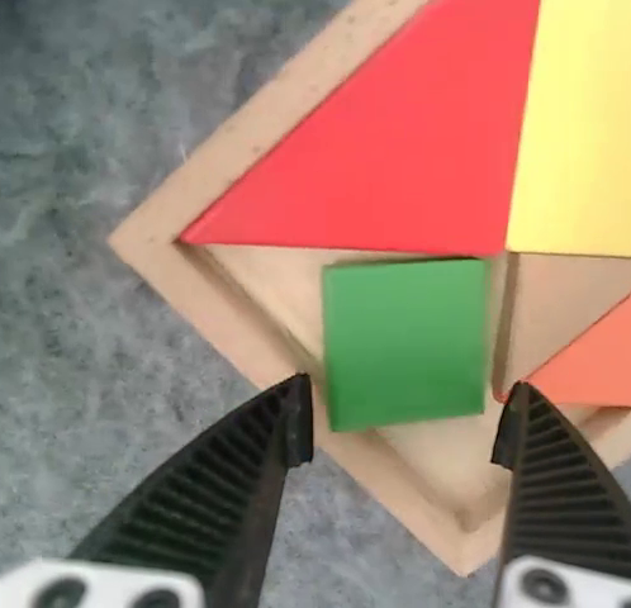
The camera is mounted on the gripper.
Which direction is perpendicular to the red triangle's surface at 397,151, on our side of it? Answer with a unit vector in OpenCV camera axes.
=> [0.05, 0.27, -0.96]
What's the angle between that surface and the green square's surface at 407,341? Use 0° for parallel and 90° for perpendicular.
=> 2°
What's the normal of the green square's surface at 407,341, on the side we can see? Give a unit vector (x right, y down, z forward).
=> [0.03, 0.25, -0.97]
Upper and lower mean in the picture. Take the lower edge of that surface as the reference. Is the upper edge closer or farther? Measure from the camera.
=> closer
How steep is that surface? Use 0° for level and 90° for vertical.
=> 1°
